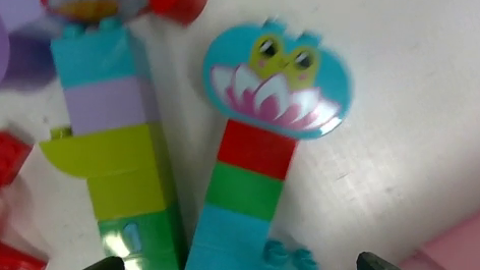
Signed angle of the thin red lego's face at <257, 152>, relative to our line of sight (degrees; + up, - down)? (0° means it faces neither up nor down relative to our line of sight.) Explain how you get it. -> Normal (right, down, forward): x=-0.03, y=0.05, z=-1.00
Result: -5
